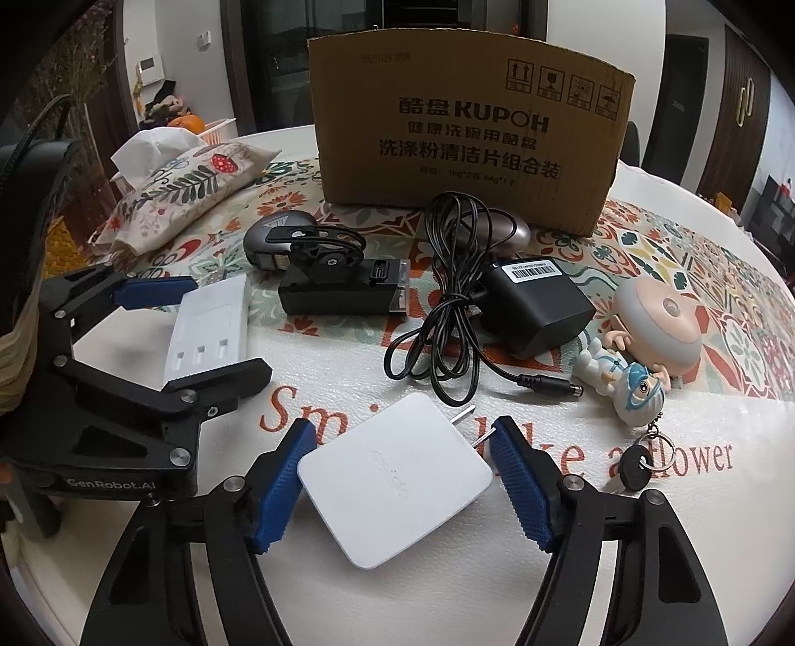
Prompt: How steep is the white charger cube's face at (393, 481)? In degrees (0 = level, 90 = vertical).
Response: 1 degree

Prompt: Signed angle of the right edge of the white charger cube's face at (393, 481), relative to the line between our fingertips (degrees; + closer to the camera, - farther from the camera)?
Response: 1

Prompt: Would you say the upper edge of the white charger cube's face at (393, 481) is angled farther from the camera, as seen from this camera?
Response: yep

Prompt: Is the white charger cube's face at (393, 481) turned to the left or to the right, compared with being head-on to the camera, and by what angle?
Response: 2 degrees left

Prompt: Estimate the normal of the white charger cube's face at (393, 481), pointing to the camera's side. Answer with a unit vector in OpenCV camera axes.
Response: (-0.02, -0.67, -0.74)

